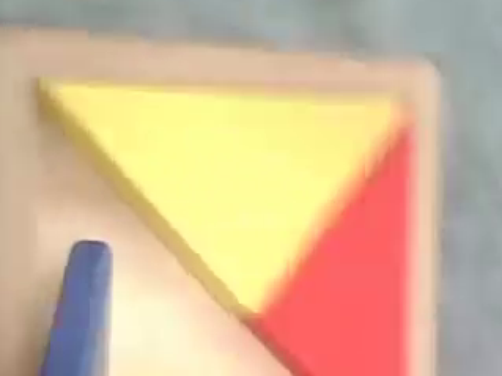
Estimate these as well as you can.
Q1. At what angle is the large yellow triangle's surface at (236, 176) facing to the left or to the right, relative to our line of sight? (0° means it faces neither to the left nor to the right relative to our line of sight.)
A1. right by 37°

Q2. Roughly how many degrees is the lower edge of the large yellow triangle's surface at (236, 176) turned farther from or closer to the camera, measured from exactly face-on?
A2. closer by 6°

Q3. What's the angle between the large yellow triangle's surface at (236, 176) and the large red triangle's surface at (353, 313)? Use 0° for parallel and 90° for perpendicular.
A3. 1°

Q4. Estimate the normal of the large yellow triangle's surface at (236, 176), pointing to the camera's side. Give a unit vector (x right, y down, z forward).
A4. (0.62, -0.07, -0.78)

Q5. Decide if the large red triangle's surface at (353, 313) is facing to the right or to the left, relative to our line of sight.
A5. right

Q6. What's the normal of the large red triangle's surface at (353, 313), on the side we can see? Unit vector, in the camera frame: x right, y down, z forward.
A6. (0.62, -0.06, -0.78)

